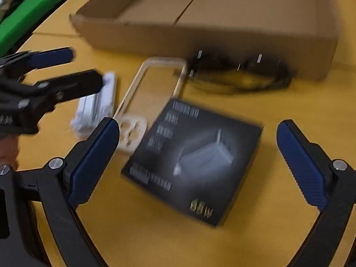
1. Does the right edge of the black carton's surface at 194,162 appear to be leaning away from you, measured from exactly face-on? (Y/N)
N
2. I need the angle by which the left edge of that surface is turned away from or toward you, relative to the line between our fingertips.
12 degrees away from me
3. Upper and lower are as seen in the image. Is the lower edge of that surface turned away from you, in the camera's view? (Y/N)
N
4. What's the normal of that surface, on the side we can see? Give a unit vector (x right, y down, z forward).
(-0.28, -0.41, -0.87)
